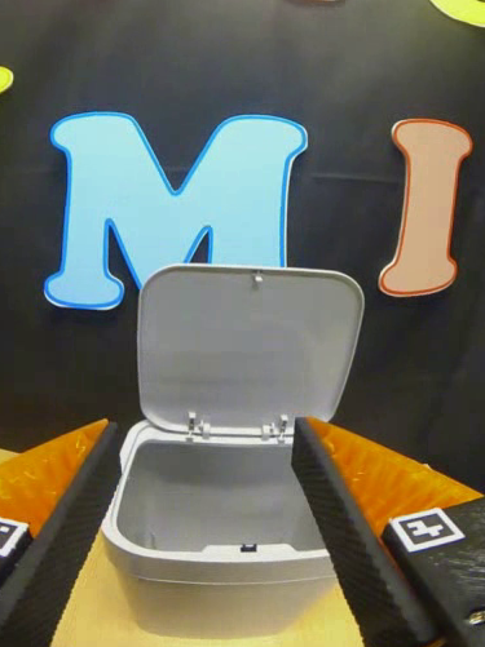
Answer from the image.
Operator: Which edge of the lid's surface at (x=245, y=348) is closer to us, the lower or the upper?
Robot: The upper edge.
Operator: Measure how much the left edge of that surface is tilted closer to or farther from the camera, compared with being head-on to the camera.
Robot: Closer to the camera by 4°.
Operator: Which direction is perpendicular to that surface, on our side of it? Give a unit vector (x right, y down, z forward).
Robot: [0.05, 0.47, -0.88]
